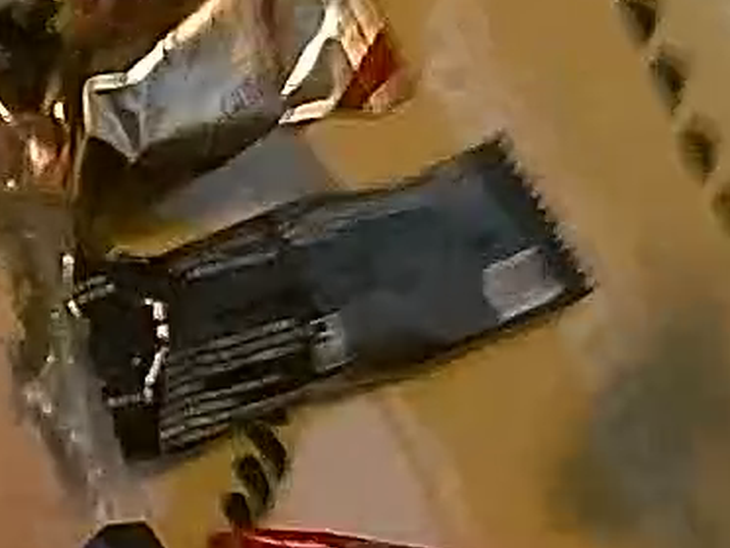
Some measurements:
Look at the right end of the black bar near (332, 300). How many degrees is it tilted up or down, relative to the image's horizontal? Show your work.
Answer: Ends: right (570, 211); left (89, 380)
Result: Up by 19 deg.
